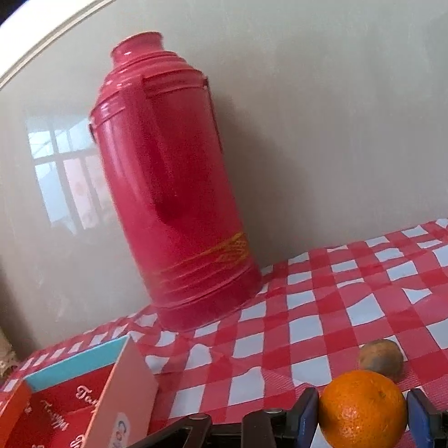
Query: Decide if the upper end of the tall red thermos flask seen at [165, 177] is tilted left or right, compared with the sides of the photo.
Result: Left
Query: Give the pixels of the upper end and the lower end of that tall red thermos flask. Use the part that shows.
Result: [140, 33] and [213, 320]
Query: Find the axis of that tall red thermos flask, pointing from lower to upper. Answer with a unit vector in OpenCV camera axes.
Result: x=-0.29, y=-0.94, z=-0.18
